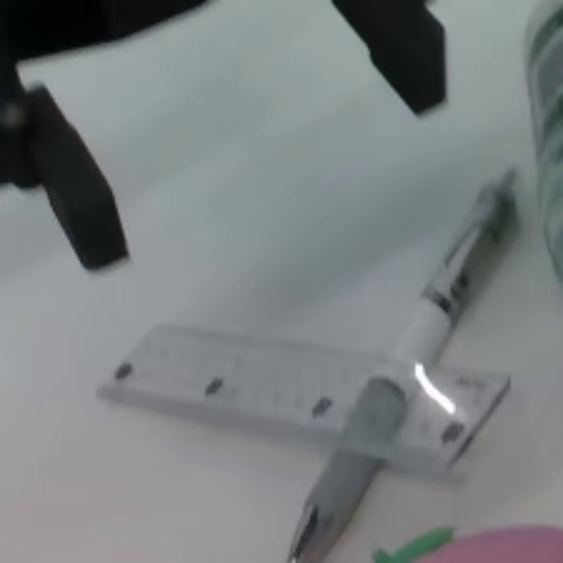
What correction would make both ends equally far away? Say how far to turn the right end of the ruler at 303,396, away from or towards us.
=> Turn it 52 degrees away from us.
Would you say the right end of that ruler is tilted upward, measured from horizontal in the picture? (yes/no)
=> No.
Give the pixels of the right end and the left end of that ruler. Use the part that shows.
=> 502,439 and 106,354
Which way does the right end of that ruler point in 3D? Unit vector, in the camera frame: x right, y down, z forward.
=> [0.60, 0.08, -0.79]
